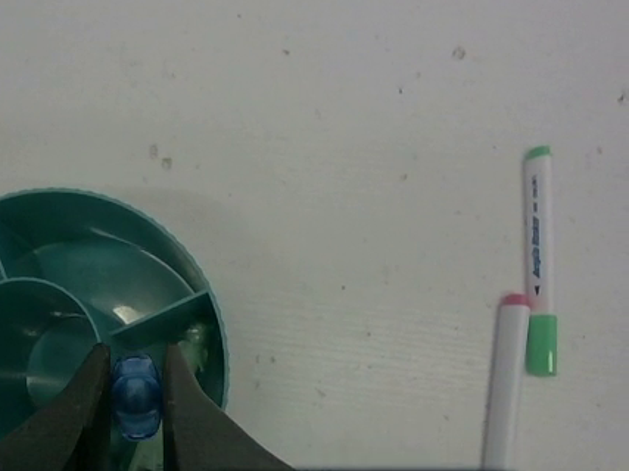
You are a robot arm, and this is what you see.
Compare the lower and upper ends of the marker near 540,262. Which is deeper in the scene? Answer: upper
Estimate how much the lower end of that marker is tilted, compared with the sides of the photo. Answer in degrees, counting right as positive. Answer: 1
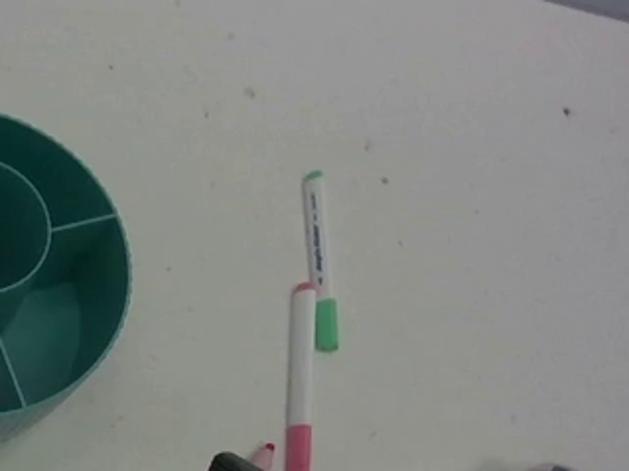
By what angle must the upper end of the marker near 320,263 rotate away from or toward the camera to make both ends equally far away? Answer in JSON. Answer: {"turn": "toward", "degrees": 29}
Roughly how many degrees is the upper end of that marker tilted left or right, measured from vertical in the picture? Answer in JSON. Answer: {"direction": "left", "degrees": 7}
